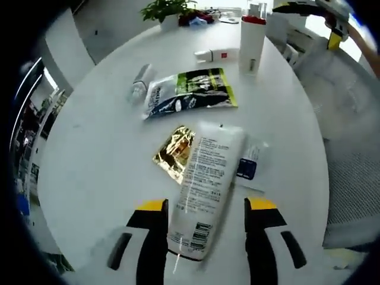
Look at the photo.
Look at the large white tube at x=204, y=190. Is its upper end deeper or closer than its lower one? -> deeper
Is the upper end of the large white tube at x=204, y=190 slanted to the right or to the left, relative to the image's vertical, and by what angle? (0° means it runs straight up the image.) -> right by 17°
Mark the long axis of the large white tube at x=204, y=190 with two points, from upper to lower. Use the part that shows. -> x=223, y=123 and x=182, y=255
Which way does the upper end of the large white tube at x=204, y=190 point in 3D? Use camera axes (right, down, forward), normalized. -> (0.33, -0.83, 0.44)
